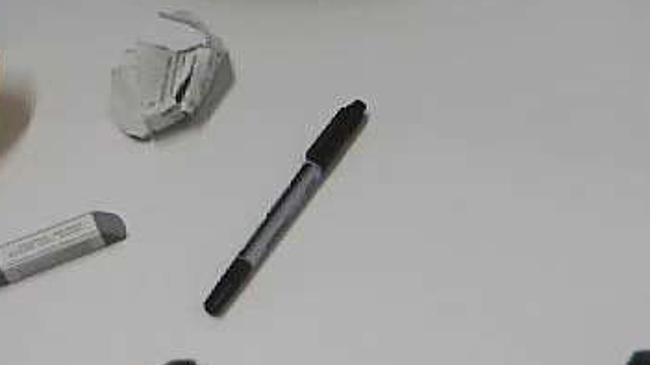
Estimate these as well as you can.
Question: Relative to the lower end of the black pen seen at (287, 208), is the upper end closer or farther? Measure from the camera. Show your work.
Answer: Ends: upper (361, 103); lower (211, 314)
Axis, lower to upper (right, down, forward): [0.49, -0.70, 0.52]
Result: Farther

